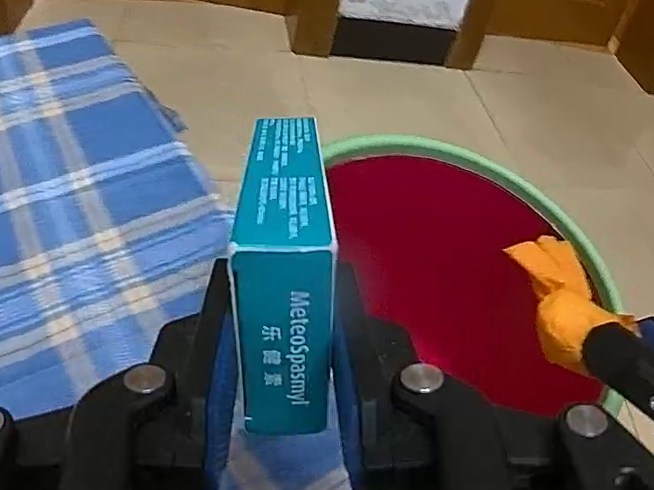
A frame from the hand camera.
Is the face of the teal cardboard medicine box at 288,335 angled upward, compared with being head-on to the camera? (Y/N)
N
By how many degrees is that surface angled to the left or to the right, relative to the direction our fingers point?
1° left
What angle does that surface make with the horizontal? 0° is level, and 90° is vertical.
65°
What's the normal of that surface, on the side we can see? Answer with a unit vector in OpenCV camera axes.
[0.05, 0.43, -0.90]
